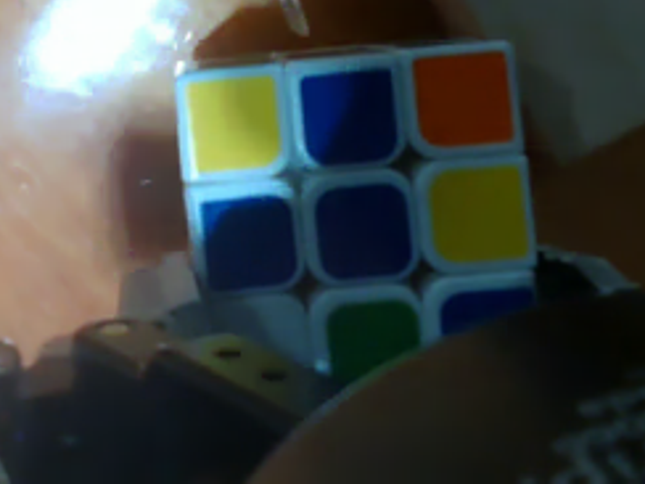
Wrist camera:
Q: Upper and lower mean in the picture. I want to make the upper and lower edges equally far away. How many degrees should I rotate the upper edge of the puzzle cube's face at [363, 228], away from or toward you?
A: turn it 4 degrees away from me
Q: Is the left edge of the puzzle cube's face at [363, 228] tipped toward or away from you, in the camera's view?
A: toward me
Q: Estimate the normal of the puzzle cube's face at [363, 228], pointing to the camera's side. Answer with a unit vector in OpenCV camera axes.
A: x=0.12, y=0.08, z=-0.99
